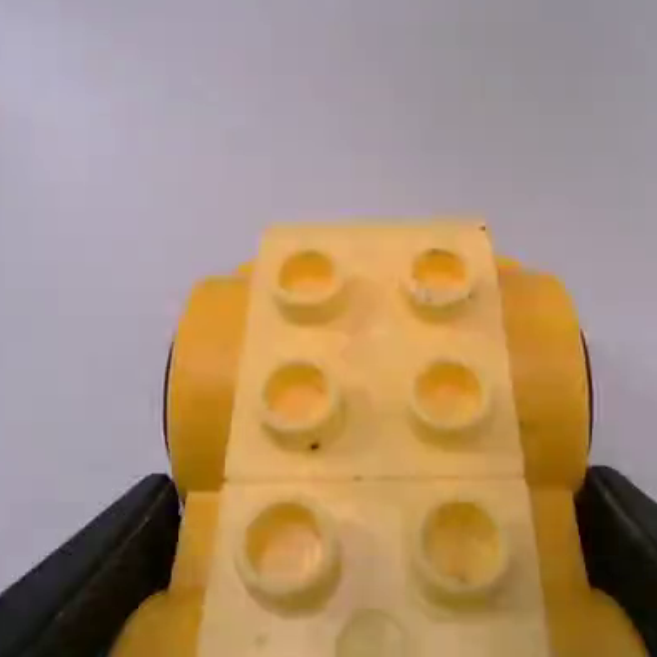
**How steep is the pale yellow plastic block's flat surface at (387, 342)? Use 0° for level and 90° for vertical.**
10°.

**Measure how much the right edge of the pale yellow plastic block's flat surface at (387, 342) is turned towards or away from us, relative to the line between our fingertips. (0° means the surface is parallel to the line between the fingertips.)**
0°.

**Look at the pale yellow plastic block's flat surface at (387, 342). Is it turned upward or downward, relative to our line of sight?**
Up.

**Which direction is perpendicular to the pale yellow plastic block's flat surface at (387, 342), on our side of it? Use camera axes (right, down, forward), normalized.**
x=-0.09, y=-0.41, z=-0.91

